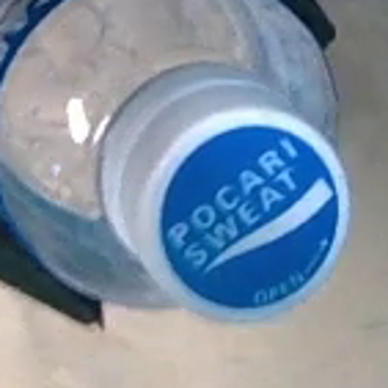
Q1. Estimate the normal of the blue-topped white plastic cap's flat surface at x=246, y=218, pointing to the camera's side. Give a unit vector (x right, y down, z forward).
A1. x=0.25, y=0.30, z=-0.92

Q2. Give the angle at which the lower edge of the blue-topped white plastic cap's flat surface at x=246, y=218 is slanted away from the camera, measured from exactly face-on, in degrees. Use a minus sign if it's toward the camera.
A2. 19

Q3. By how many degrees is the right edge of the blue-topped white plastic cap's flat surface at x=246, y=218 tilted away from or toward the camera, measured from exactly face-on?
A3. 18° away.

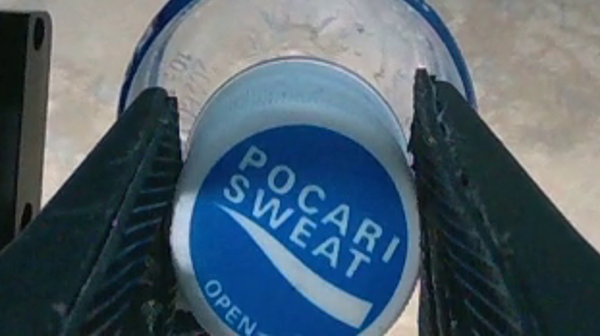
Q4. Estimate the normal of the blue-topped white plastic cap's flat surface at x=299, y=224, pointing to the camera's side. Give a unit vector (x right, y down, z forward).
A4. x=0.04, y=0.23, z=-0.97

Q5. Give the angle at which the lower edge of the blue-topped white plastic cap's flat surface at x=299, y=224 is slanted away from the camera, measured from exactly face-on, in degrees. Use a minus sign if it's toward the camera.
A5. 17

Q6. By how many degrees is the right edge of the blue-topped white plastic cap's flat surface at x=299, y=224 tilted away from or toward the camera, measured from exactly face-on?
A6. 2° away.

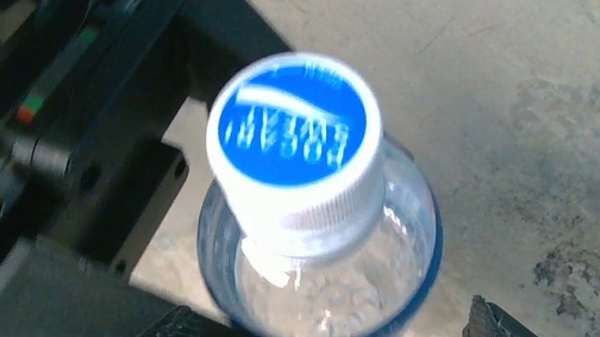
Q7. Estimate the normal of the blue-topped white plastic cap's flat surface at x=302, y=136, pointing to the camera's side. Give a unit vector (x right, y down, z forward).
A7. x=-0.03, y=-0.42, z=-0.91

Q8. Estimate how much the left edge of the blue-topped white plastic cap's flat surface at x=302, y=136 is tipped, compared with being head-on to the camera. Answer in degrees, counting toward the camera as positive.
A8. -1

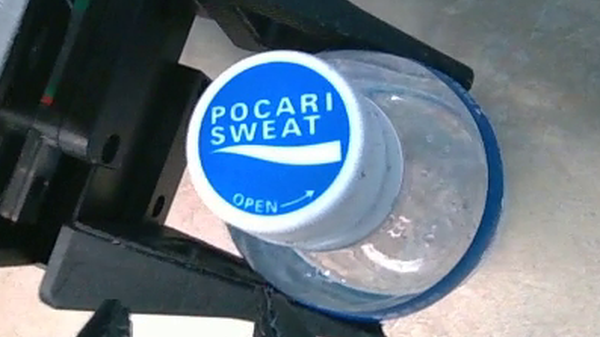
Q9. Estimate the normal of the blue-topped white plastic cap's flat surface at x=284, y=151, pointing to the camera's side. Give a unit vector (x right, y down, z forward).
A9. x=-0.20, y=-0.12, z=-0.97

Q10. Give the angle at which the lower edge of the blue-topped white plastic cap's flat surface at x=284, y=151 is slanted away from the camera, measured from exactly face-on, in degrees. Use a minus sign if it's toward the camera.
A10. -9

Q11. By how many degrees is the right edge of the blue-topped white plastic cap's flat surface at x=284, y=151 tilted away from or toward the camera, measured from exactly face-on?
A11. 13° toward.

